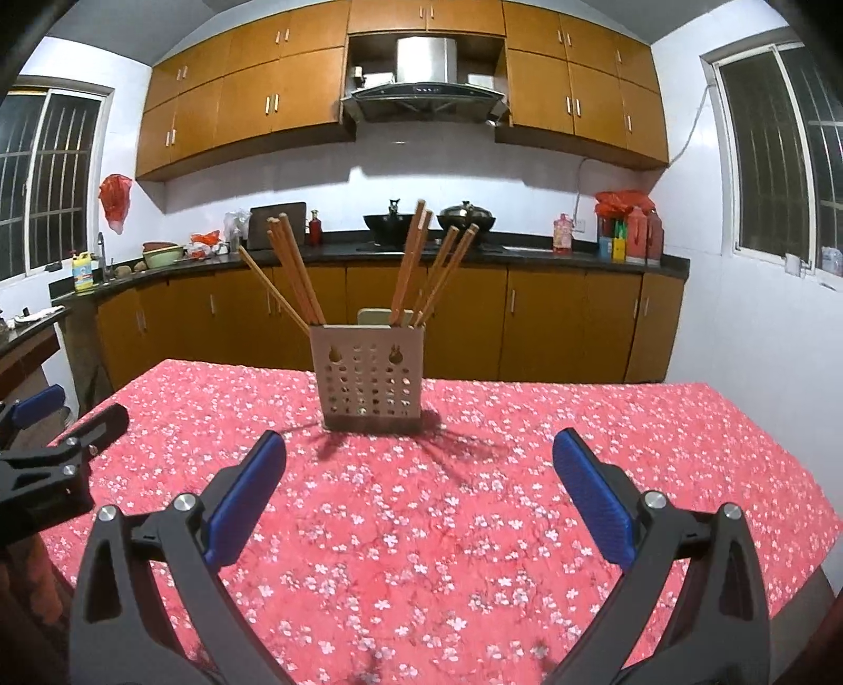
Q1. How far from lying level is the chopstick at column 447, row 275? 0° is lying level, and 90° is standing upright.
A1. 60°

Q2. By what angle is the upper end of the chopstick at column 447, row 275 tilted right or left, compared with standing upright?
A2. 25° right

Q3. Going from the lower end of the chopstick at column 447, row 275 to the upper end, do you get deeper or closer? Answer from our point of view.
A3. closer

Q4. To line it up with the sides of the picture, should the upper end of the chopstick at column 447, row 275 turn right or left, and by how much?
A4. turn it 29° left

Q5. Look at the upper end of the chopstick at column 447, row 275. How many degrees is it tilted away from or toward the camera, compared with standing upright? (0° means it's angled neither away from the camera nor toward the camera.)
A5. 18° toward

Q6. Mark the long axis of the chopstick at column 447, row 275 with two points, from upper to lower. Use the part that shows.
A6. column 475, row 224 and column 418, row 326

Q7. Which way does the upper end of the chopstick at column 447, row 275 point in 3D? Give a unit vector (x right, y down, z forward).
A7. x=0.41, y=-0.70, z=-0.58

